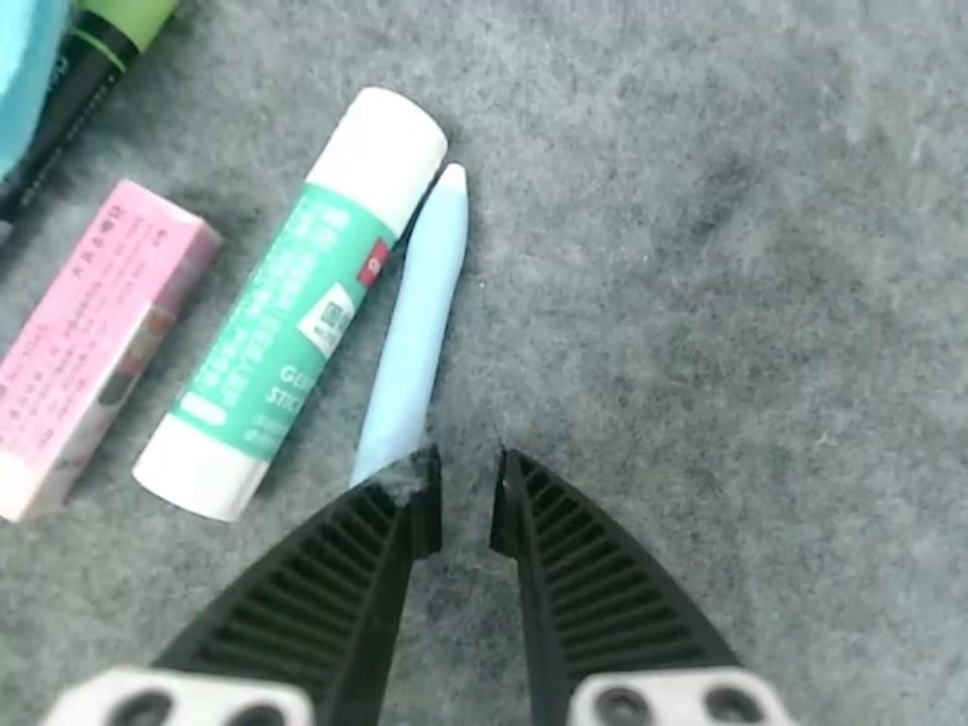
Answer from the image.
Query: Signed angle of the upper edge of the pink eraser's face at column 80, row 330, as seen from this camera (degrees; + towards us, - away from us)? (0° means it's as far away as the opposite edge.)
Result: -6
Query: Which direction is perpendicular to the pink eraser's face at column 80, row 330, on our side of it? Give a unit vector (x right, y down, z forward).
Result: x=0.19, y=-0.06, z=-0.98
